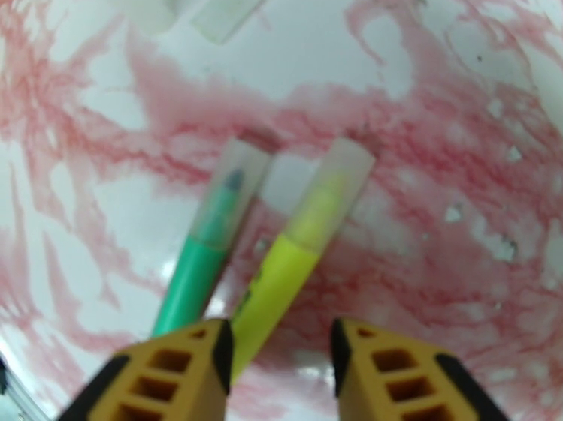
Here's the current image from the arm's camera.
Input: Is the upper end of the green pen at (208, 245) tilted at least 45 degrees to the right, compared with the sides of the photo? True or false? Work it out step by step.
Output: Ends: upper (251, 144); lower (170, 344)
Result: false
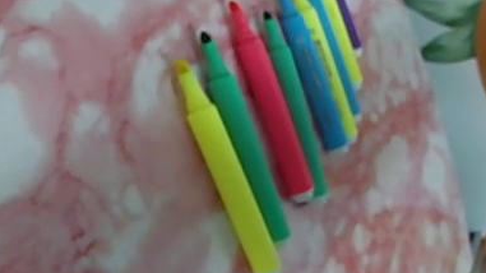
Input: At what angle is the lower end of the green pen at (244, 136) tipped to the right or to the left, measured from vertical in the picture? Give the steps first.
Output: Ends: lower (284, 240); upper (202, 32)
Result: right by 21 degrees
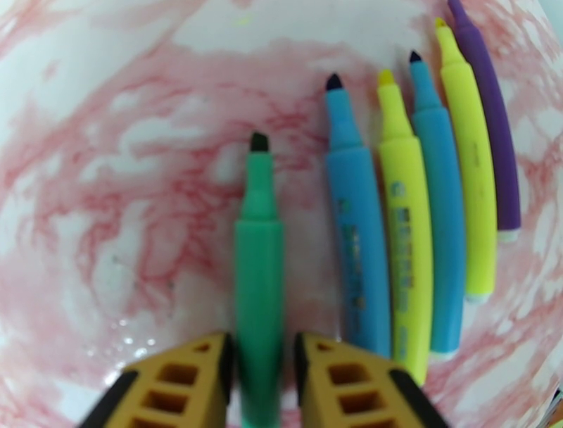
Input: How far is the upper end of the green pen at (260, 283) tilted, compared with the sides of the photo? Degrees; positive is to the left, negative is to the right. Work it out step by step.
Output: Ends: upper (260, 132); lower (261, 427)
Result: 0
